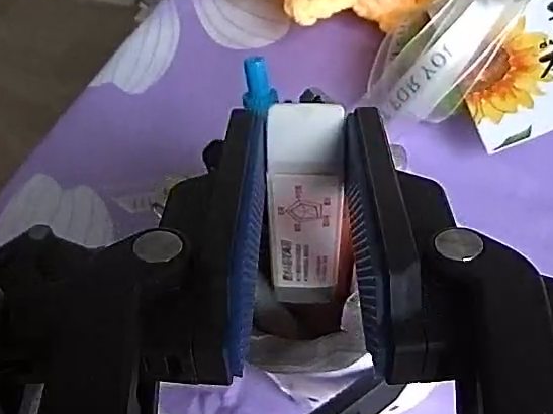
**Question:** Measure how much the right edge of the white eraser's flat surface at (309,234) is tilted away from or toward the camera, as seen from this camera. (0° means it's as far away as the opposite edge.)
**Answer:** 1° toward

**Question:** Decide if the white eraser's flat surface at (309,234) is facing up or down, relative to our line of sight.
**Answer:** Down

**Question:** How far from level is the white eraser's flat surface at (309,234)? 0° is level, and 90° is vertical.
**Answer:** 57°

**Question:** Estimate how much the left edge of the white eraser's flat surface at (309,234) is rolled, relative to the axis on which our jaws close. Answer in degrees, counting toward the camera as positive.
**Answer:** -1

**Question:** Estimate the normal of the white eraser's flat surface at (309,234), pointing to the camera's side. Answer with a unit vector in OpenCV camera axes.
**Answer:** [-0.06, 0.44, -0.89]

